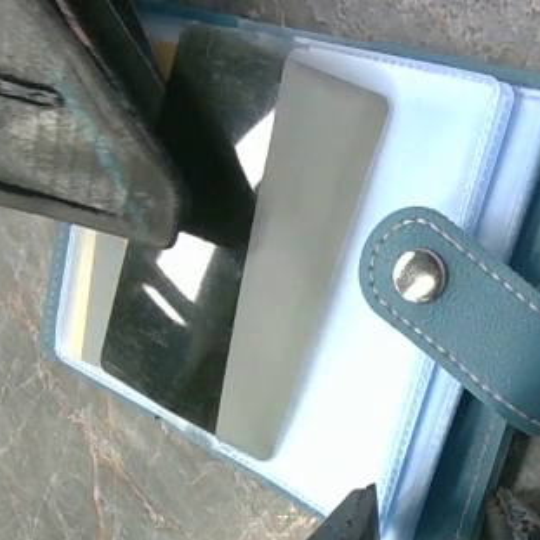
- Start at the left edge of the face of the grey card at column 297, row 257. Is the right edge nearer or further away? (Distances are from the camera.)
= nearer
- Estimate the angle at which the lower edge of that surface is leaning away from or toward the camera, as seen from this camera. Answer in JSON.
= {"direction": "toward", "degrees": 5}
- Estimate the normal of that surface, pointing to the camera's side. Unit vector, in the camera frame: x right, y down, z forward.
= x=-0.71, y=-0.05, z=-0.70
